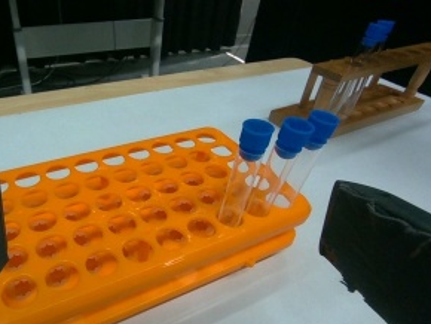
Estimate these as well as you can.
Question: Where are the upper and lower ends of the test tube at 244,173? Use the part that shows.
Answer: 261,119 and 227,224

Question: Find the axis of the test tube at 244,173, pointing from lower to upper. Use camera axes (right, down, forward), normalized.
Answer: x=0.18, y=-0.79, z=-0.58

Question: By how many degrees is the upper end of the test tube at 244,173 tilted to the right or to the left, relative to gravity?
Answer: 0°

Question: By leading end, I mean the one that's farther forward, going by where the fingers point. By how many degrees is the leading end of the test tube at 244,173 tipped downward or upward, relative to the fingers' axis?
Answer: 67° downward

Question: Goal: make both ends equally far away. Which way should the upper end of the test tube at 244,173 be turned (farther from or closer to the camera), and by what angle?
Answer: turn it 37° farther from the camera

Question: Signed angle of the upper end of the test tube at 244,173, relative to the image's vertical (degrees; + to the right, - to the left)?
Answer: 18

